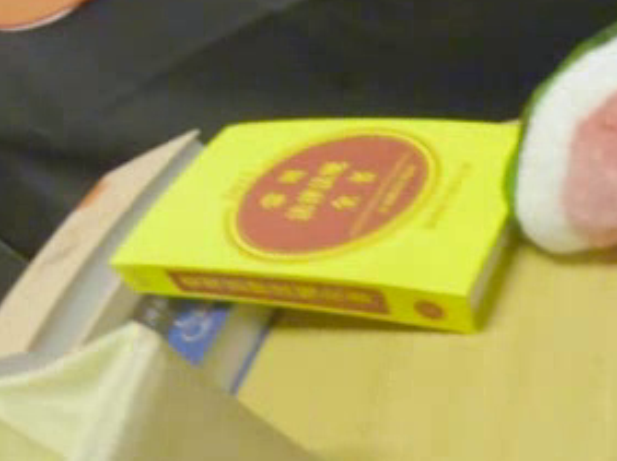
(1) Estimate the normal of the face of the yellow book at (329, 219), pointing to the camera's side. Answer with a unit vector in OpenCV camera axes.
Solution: [-0.35, -0.68, -0.65]
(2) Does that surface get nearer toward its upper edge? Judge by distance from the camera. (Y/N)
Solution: N
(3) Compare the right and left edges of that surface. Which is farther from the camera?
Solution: the left edge
